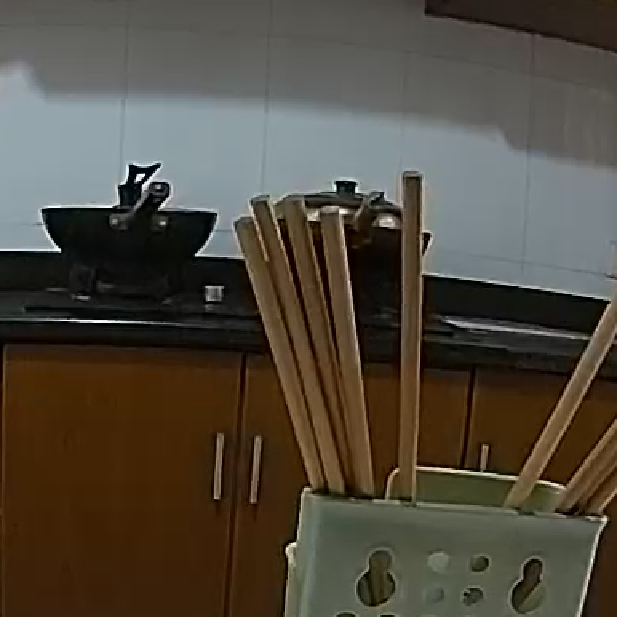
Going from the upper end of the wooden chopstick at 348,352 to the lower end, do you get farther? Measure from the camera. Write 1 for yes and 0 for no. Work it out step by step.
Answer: Ends: lower 365,496; upper 328,210
Axis, upper to lower (right, down, forward): x=0.13, y=0.88, z=0.45
Result: 1
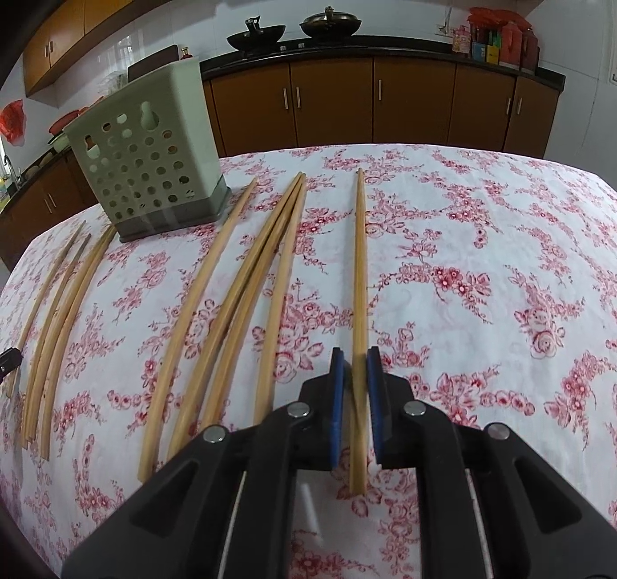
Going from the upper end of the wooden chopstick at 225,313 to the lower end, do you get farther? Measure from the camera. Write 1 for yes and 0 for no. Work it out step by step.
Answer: Ends: lower 174,462; upper 300,173
Axis, upper to lower (right, down, forward): x=-0.24, y=0.77, z=-0.59
Result: 0
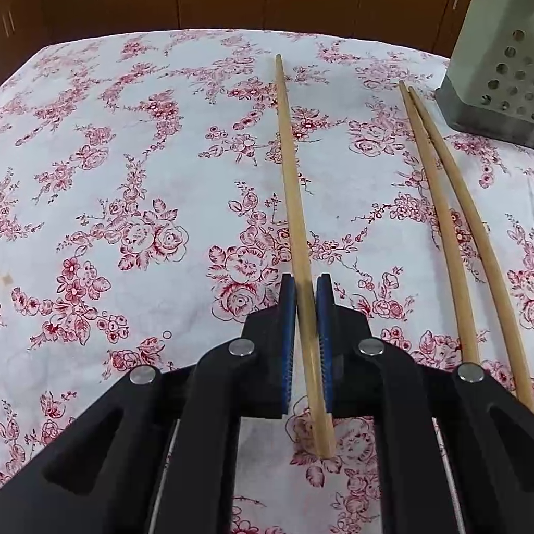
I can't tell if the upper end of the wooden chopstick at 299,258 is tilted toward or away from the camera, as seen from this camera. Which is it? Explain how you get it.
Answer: Ends: upper 278,54; lower 324,459
Axis, lower to upper (right, down, forward): x=-0.05, y=-0.89, z=0.46
Result: away
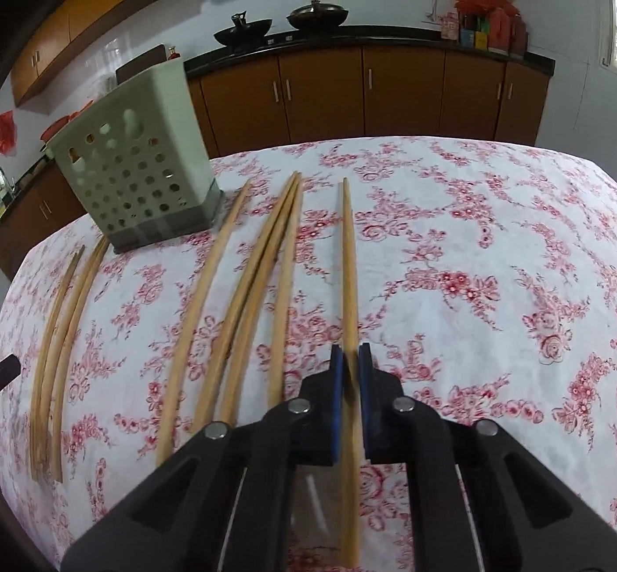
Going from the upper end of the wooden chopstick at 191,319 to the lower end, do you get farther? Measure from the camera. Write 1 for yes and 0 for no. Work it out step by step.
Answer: Ends: lower 161,467; upper 251,179
Axis, upper to lower (right, down, forward): x=-0.10, y=0.80, z=-0.59
Result: 0
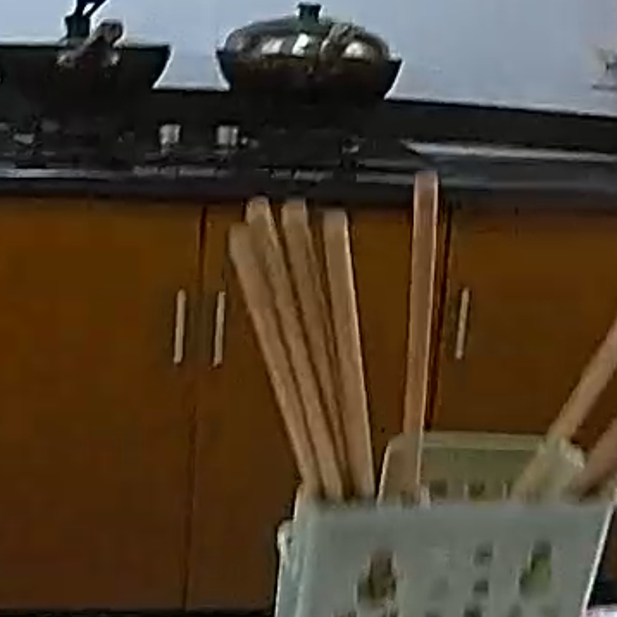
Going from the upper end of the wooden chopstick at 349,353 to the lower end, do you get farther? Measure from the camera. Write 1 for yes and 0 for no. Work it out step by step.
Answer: Ends: lower 363,497; upper 332,210
Axis, upper to lower (right, down, forward): x=0.11, y=0.80, z=0.58
Result: 1
